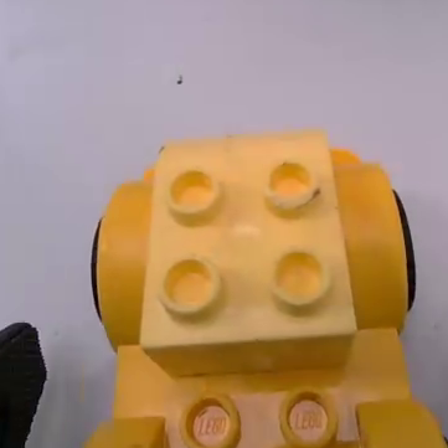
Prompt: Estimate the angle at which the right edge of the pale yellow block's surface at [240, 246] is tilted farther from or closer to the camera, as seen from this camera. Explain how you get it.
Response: Normal (right, down, forward): (-0.14, -0.44, -0.89)
Result: 7 deg closer to the camera.

